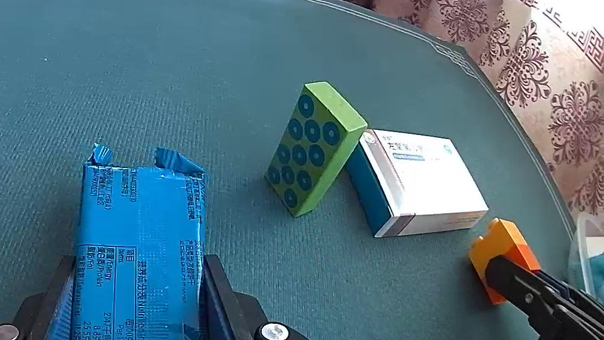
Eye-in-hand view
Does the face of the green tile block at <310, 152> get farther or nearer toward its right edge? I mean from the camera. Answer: Nearer.
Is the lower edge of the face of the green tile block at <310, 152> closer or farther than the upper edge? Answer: Farther.
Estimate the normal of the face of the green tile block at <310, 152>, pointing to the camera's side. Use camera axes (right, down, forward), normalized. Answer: x=-0.72, y=0.25, z=-0.65
